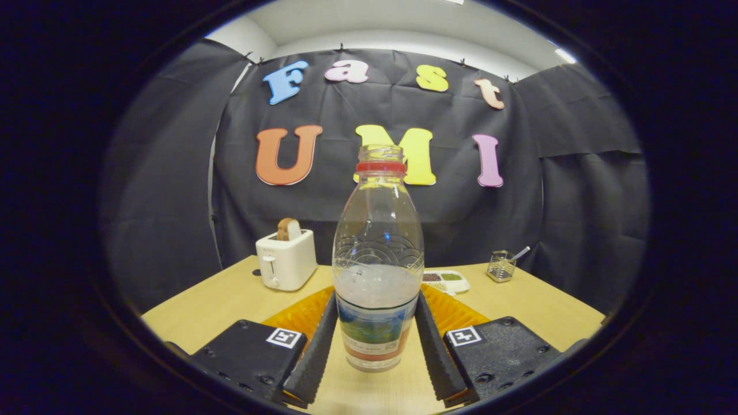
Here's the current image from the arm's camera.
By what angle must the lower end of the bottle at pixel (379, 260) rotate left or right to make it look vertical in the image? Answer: turn it right by 2°
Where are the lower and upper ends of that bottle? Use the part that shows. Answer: (373, 371) and (382, 145)
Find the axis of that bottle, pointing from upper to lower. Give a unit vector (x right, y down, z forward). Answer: x=-0.03, y=0.99, z=-0.10
